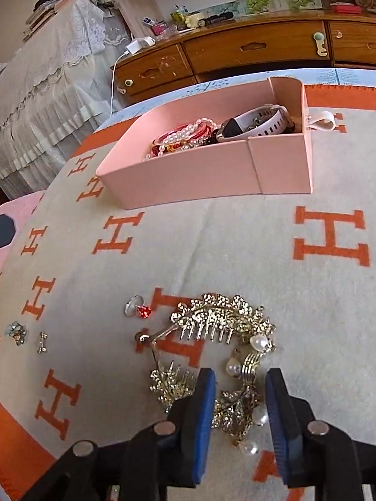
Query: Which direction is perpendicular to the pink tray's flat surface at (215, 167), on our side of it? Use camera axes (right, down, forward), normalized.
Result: x=-0.27, y=0.82, z=-0.51
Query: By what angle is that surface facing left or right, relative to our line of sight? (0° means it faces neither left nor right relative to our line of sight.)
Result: 17° left
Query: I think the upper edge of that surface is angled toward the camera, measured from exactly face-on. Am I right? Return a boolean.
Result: true
